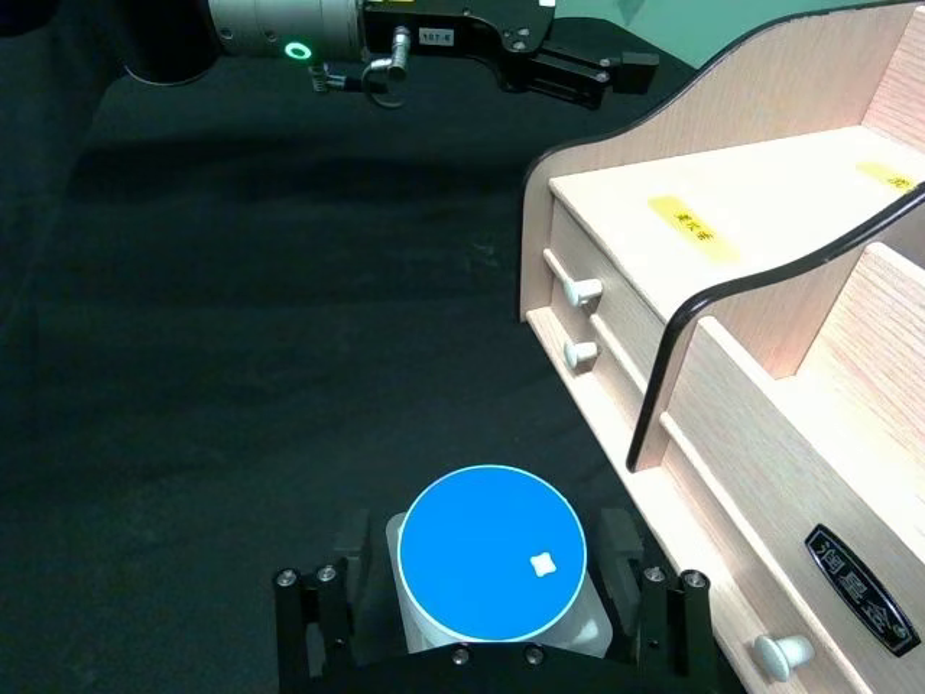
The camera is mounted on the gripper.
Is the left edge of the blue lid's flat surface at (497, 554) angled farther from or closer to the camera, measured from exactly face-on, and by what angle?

0 deg.

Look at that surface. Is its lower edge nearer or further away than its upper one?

Nearer.

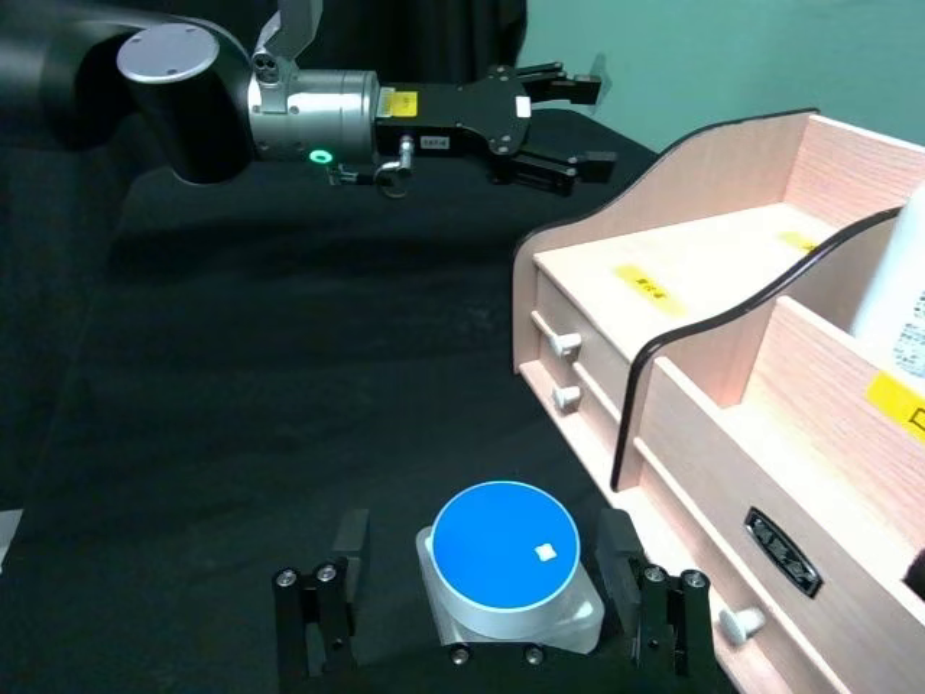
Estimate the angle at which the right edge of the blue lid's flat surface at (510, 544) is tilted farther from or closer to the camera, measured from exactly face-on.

Closer by 1 deg.

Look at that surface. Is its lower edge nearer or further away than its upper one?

Nearer.

